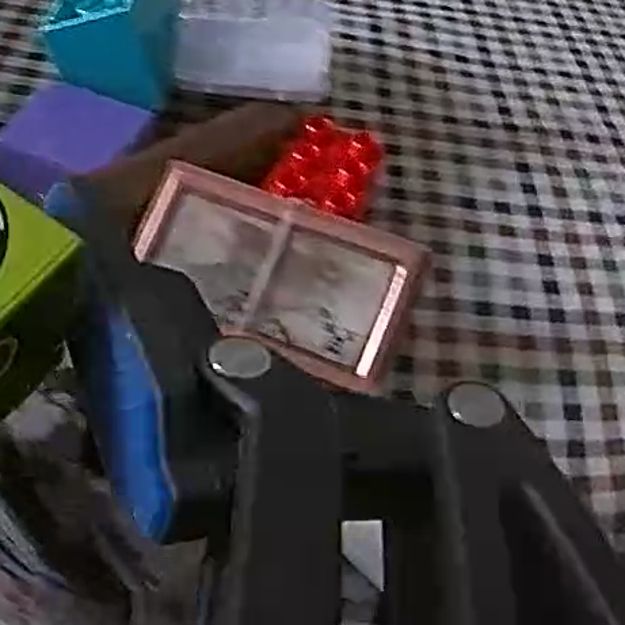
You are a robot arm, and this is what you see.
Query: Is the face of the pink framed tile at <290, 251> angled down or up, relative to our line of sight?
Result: up
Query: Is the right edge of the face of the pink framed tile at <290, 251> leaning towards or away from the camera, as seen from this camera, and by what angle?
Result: away by 1°
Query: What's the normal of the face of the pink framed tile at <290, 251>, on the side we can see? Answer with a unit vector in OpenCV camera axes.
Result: x=0.05, y=-0.14, z=-0.99
